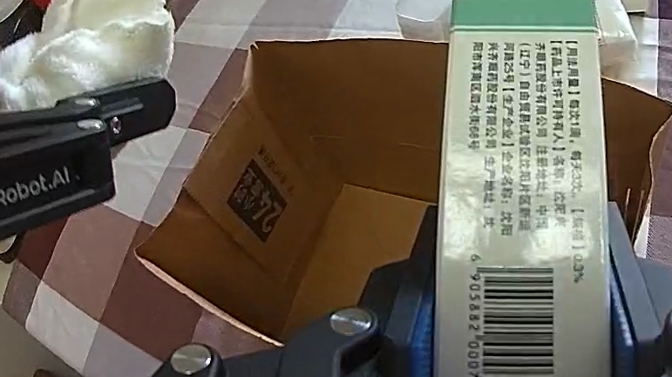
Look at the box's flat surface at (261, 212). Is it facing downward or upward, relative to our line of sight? Down
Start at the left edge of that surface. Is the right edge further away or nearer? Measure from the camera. Further away
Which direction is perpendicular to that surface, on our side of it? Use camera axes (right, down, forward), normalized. [0.77, 0.27, -0.58]
